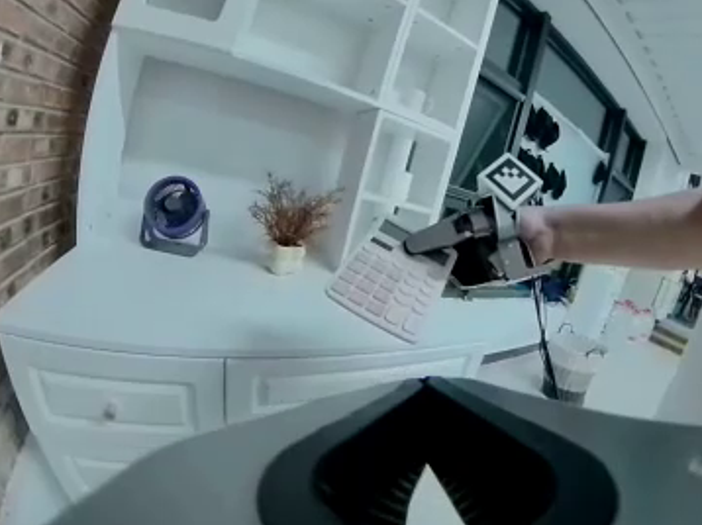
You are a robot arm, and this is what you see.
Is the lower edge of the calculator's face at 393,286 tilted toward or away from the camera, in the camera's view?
toward
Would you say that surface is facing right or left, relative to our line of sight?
right
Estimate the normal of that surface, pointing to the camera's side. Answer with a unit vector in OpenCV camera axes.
(0.12, -0.57, -0.81)
